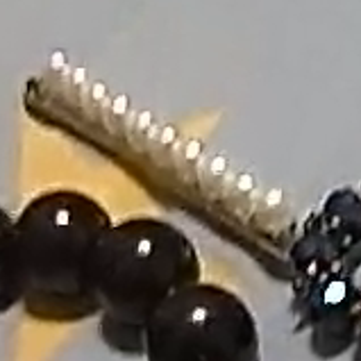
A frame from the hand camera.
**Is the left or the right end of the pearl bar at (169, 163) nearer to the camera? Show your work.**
Ends: left (33, 72); right (308, 250)
Axis, right to left (right, down, forward): (-0.64, -0.40, 0.66)
Result: Right

